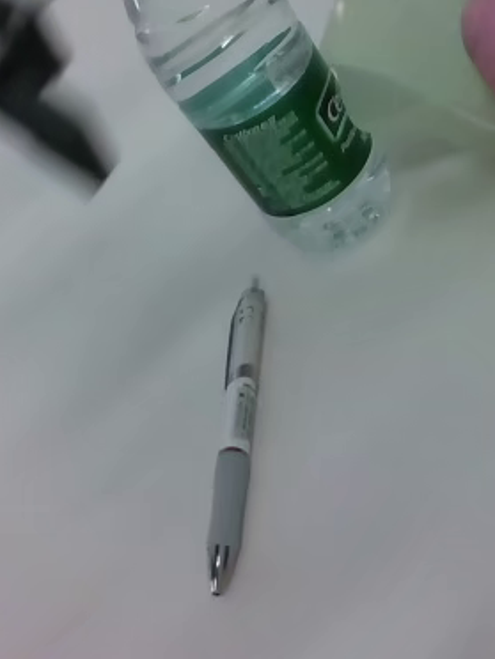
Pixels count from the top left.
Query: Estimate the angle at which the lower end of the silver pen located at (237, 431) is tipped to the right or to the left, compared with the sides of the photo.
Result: 6 deg to the left
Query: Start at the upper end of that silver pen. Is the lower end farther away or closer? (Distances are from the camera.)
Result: closer
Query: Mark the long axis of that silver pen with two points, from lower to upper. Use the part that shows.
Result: (218, 594) and (254, 278)
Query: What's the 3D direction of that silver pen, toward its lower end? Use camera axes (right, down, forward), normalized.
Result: (-0.08, 0.75, -0.65)
